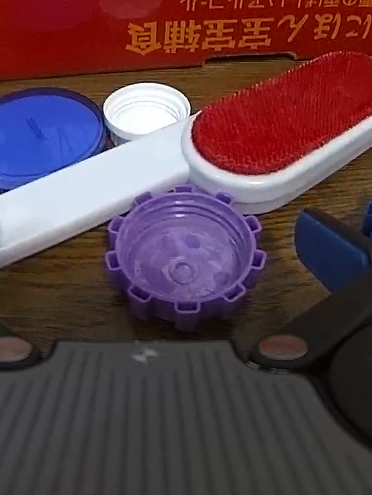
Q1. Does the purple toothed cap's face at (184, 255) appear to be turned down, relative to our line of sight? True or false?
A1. False.

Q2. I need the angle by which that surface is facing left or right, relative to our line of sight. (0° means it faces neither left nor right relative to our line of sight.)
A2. 3° right.

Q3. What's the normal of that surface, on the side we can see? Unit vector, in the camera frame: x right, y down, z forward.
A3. x=0.04, y=-0.53, z=-0.85

